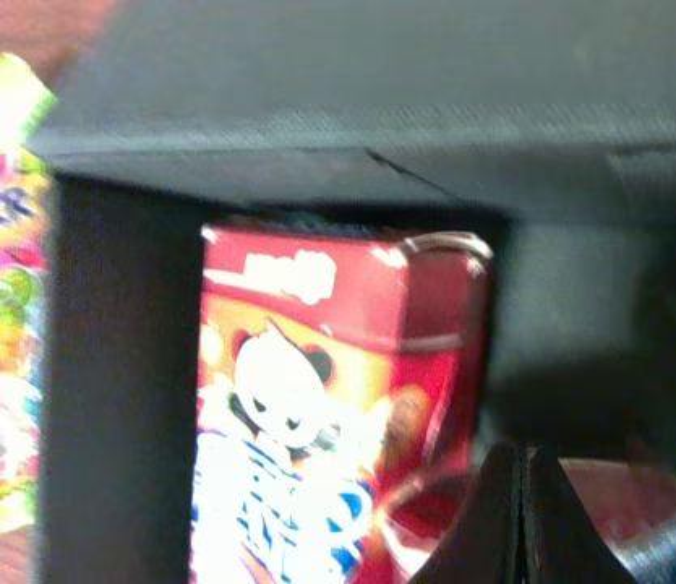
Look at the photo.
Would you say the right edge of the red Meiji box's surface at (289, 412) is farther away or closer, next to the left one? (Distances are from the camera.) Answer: Closer
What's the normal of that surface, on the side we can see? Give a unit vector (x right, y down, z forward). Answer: x=-0.64, y=0.01, z=-0.77
